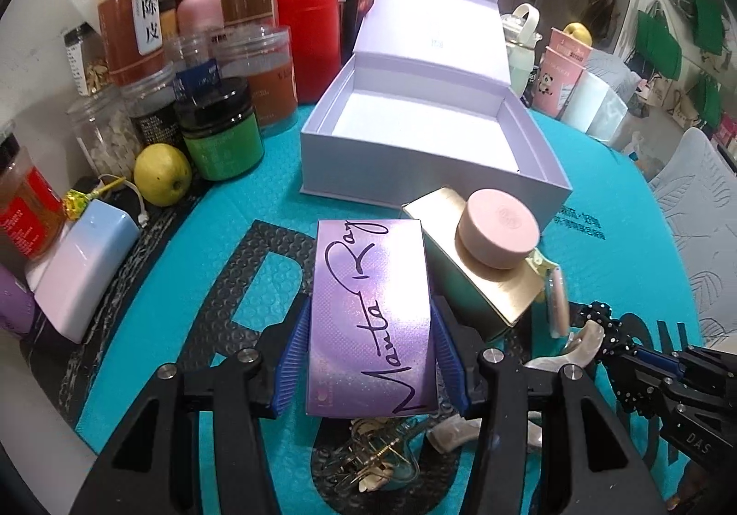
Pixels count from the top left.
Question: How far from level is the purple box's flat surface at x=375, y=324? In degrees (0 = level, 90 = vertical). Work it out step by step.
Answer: Normal (right, down, forward): [0.03, -0.45, -0.89]
Up: [0.09, -0.53, -0.84]
Result: 6°

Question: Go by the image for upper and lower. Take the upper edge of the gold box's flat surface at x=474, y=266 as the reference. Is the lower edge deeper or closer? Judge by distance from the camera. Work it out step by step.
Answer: Normal (right, down, forward): [0.07, -0.52, -0.85]
Result: closer

